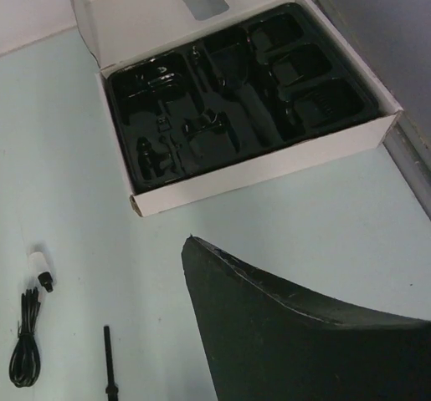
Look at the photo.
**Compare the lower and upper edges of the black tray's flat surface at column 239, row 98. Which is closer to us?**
the lower edge

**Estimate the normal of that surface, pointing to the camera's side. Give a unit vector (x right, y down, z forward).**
[-0.03, -0.44, -0.90]

